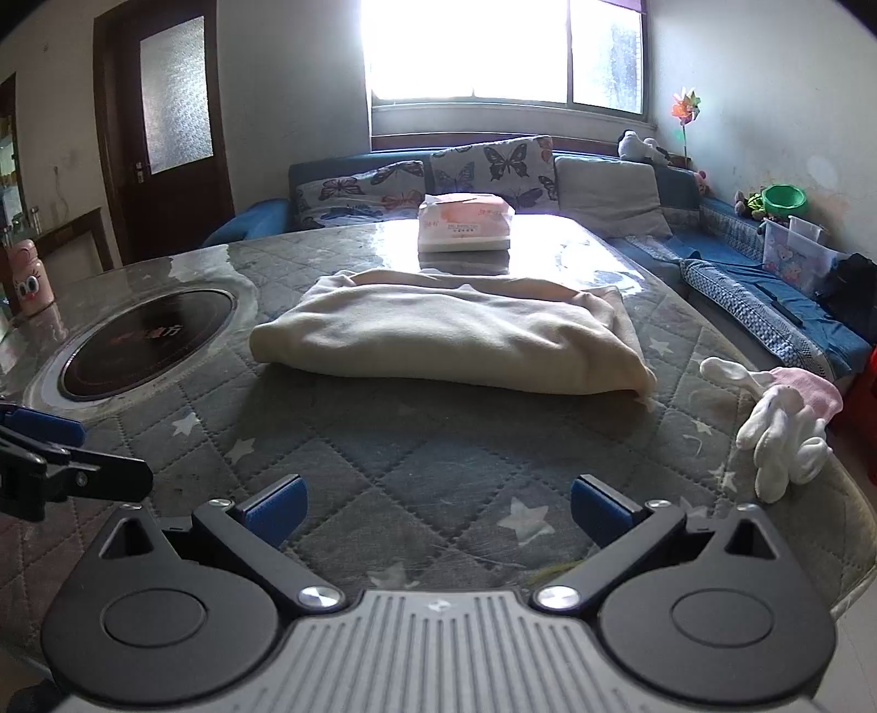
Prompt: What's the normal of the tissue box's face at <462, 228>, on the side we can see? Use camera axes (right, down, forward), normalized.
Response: x=-0.06, y=0.13, z=-0.99

